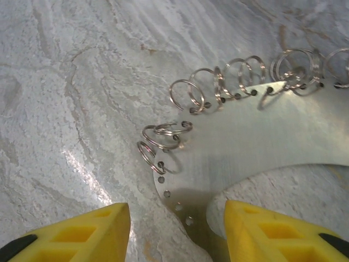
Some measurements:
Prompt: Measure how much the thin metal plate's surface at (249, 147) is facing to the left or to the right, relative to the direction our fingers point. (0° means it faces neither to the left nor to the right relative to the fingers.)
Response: left by 8°

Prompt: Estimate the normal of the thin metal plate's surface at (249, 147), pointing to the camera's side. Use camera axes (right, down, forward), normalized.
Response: [-0.12, -0.18, -0.97]

